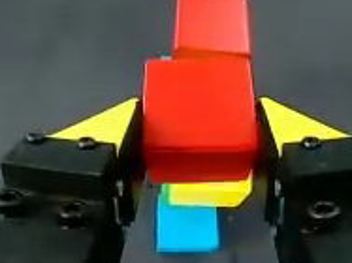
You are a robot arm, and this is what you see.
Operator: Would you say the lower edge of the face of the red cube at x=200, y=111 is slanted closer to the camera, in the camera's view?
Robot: yes
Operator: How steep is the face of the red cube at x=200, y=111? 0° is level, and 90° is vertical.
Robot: 7 degrees
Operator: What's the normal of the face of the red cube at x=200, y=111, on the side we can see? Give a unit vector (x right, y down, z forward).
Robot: x=-0.05, y=-0.43, z=-0.90
